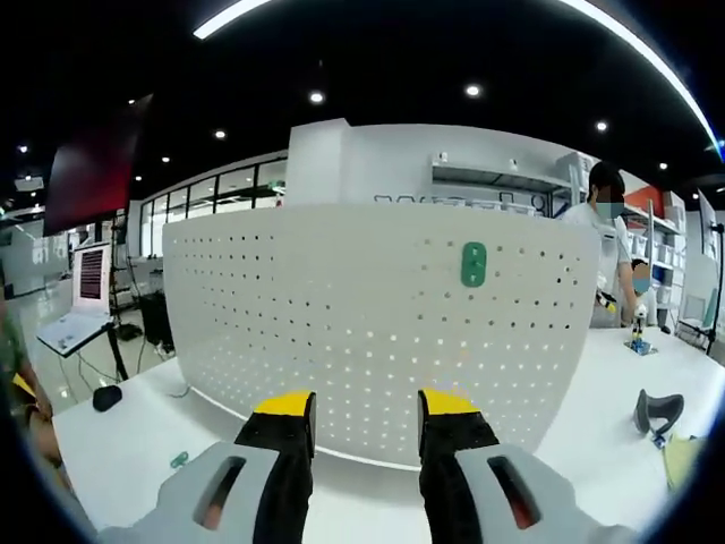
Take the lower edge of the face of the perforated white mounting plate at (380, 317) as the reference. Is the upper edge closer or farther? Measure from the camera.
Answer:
closer
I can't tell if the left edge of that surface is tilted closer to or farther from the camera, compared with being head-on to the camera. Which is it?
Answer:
farther
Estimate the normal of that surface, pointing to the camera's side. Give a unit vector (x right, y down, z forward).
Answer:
x=-0.27, y=0.12, z=-0.95
